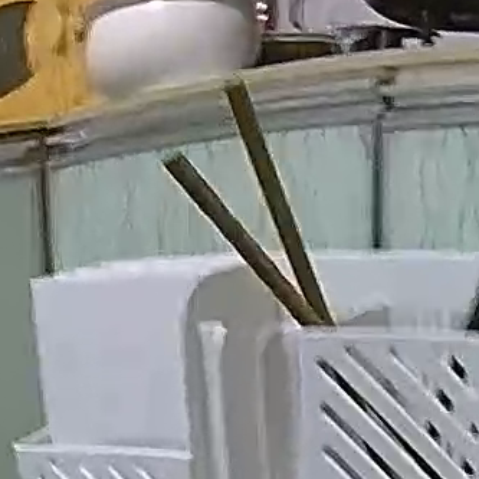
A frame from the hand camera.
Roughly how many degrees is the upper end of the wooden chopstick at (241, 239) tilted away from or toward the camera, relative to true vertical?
3° toward the camera

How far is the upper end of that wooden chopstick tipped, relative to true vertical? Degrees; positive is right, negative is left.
-36

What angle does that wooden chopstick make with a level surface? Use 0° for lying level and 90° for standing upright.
54°

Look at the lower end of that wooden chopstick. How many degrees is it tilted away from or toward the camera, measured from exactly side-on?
6° away from the camera

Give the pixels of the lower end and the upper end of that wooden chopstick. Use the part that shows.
(314, 326) and (168, 154)

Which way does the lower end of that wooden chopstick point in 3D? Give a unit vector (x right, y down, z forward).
[0.64, 0.76, 0.11]

